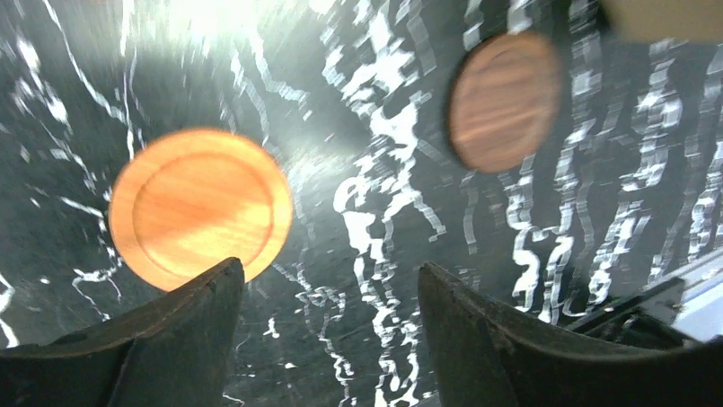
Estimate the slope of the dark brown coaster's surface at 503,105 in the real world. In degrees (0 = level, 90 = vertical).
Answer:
0 degrees
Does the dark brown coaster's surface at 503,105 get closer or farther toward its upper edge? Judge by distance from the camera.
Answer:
closer
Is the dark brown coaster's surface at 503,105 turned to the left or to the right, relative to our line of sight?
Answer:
right
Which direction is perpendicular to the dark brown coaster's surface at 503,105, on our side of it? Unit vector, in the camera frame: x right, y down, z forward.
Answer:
(0.45, 0.30, -0.84)
